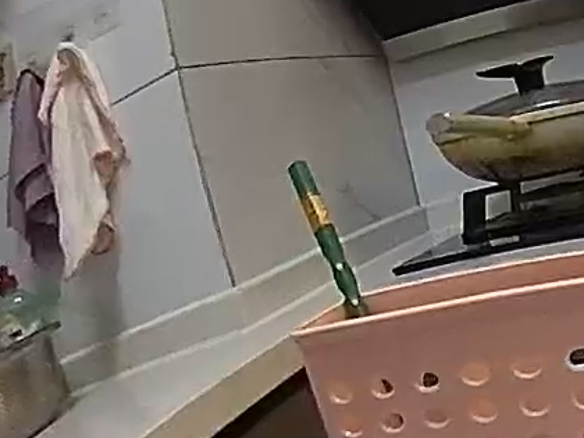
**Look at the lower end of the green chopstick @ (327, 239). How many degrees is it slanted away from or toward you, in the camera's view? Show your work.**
Ends: lower (362, 316); upper (294, 161)
Axis, upper to lower (right, down, forward): (0.37, 0.81, -0.46)
Result: 25° toward.

